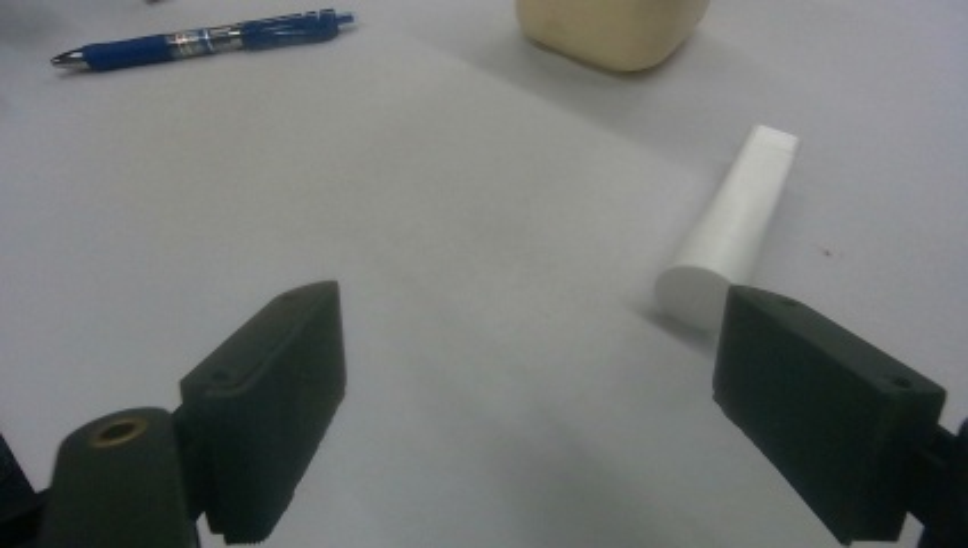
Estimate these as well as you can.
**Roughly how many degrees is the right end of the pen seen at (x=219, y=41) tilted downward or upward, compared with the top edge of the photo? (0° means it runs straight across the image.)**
Upward by 7 degrees.

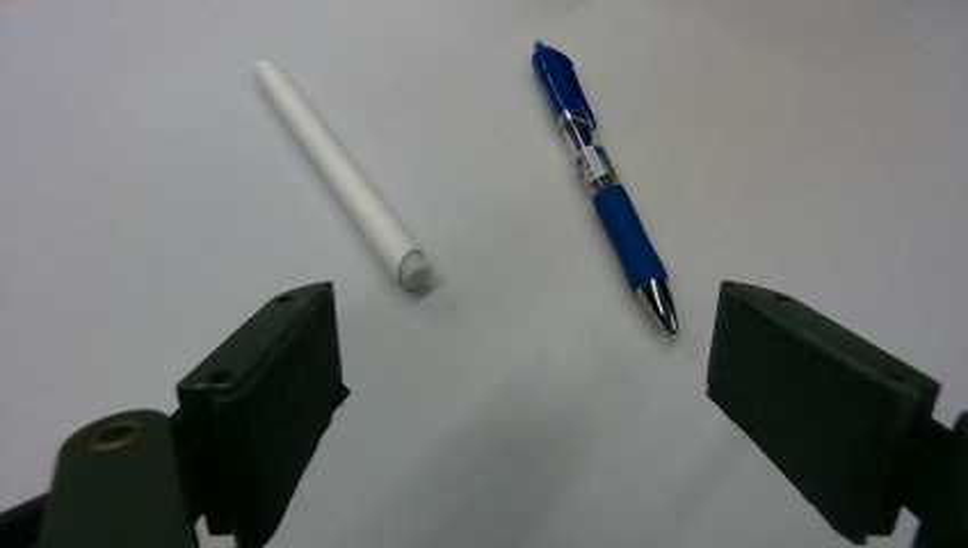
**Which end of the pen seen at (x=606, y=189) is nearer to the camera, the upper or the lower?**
The lower end.

